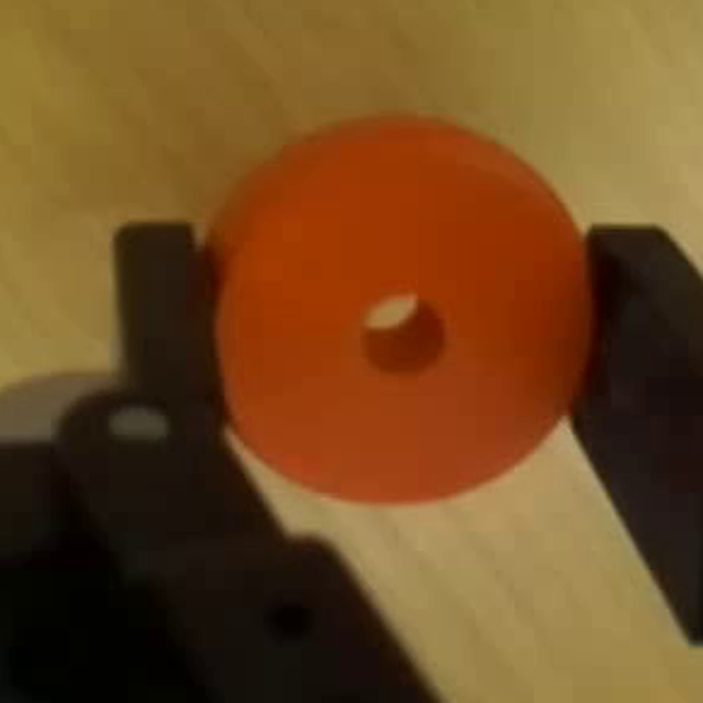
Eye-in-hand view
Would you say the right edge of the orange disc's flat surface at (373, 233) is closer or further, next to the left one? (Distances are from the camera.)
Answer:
Further.
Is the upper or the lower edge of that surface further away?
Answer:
Lower.
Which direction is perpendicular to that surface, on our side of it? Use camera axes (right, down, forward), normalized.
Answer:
(0.21, 0.35, -0.91)
